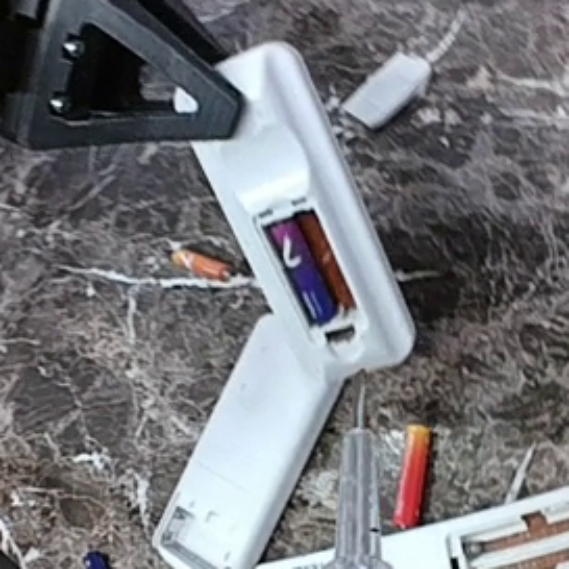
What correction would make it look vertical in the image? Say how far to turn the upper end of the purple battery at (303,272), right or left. turn it 25 deg right
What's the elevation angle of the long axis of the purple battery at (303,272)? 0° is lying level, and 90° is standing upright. 54 deg
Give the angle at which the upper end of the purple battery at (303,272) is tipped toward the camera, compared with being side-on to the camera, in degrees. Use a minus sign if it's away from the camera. 17
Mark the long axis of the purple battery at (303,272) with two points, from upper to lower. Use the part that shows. (279,221) and (327,322)
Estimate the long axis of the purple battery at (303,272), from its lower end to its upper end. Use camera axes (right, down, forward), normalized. x=-0.42, y=-0.86, z=-0.30
